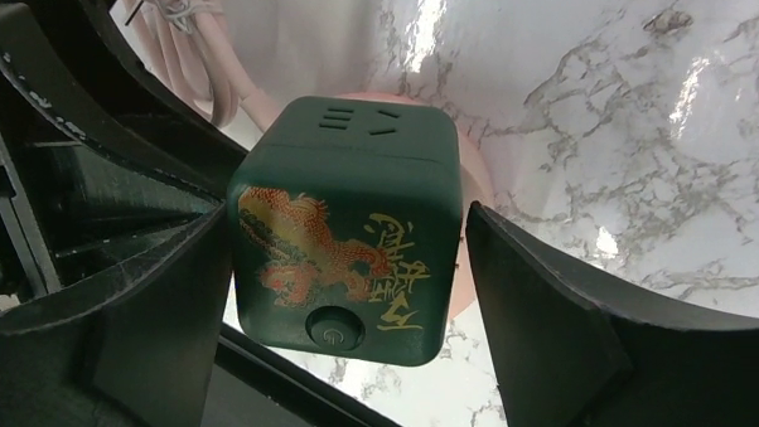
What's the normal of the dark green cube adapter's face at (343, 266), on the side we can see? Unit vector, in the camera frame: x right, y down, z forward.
[-0.08, 0.49, -0.87]
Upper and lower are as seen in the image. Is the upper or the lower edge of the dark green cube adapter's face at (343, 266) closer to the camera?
Upper
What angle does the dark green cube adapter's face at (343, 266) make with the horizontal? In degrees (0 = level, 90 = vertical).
21°
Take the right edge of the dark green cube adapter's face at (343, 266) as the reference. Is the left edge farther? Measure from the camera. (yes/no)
Yes
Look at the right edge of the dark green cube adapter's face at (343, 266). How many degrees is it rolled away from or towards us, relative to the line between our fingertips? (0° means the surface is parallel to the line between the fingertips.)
Towards by 7°
